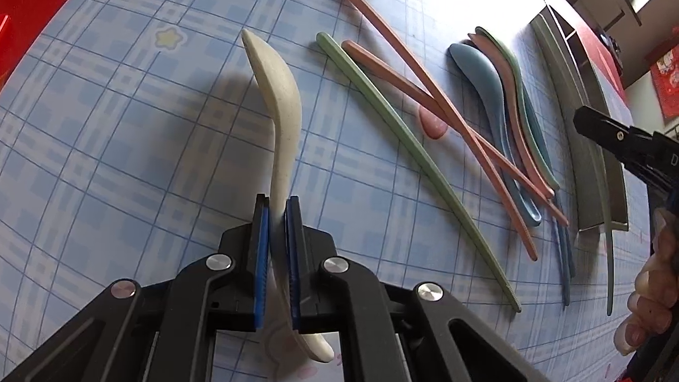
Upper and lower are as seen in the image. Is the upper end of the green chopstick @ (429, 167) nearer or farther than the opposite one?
nearer
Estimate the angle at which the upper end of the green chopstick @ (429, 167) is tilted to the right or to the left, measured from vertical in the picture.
left by 36 degrees
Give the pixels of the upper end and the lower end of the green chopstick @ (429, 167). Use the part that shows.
(318, 33) and (520, 311)
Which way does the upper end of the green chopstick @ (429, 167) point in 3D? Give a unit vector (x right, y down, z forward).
[-0.61, -0.78, -0.10]
